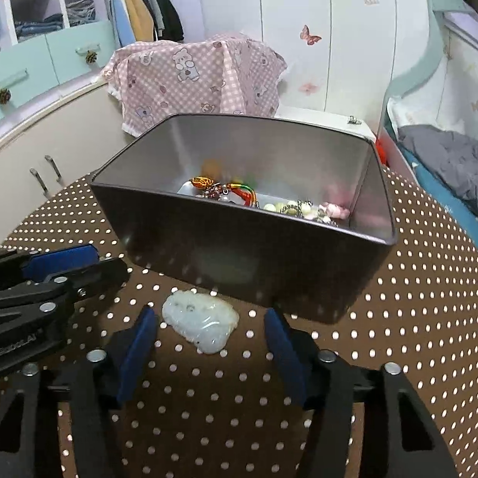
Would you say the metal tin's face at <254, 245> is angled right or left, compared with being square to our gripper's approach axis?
left
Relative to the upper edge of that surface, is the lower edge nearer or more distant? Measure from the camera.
more distant
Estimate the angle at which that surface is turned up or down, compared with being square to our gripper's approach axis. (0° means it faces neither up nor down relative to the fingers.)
down by 38°
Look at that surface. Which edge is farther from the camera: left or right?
left
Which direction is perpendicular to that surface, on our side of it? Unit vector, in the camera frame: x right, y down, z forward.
x=-0.32, y=0.70, z=-0.64
